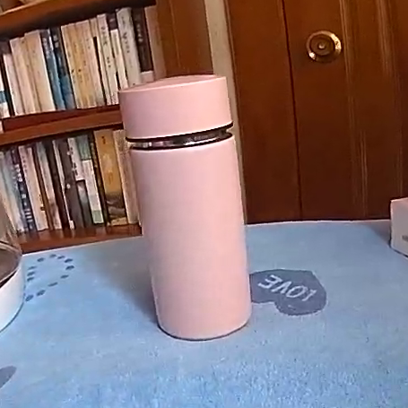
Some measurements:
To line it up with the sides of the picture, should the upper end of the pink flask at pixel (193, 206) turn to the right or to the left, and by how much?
Turn it 9 degrees right.
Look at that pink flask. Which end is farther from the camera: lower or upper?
Lower.
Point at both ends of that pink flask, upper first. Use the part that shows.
(172, 77) and (213, 337)
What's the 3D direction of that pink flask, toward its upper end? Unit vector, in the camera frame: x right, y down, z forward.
[-0.13, -0.95, -0.28]
